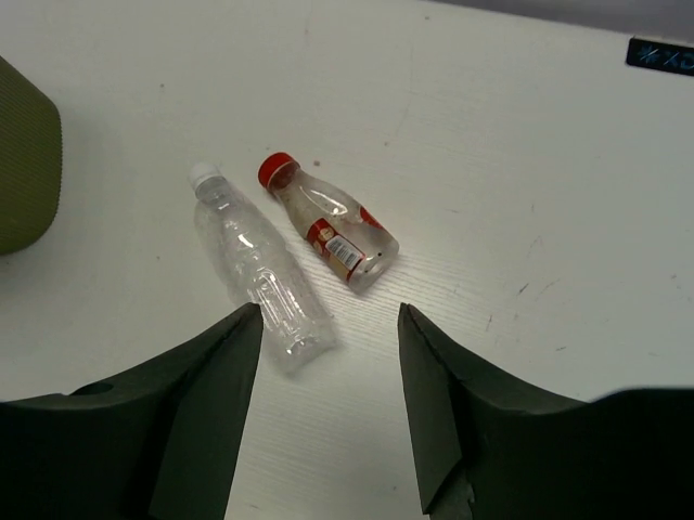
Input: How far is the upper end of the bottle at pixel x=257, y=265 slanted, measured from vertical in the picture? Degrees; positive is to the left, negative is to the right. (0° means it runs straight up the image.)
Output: 35
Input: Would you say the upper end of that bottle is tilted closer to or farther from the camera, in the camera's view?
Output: Farther from the camera.
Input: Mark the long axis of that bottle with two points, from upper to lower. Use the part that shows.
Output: x=190, y=169 and x=321, y=356
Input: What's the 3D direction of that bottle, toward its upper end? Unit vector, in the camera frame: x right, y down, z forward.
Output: [-0.59, -0.77, 0.24]
